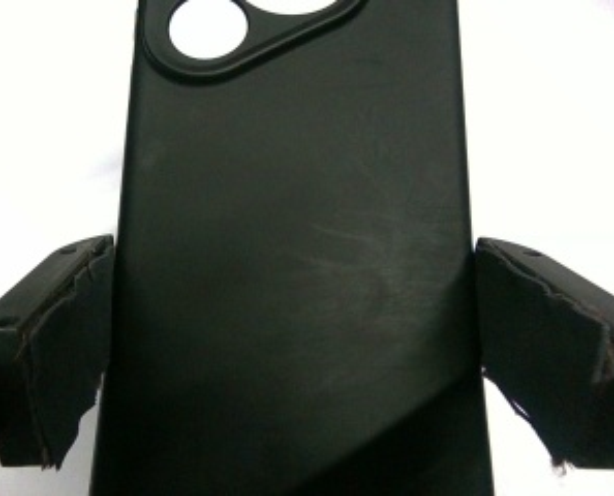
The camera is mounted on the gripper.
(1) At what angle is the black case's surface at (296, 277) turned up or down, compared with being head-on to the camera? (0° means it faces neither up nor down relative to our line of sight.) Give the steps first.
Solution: Normal (right, down, forward): x=0.03, y=-0.19, z=-0.98
Result: Up by 7 degrees.
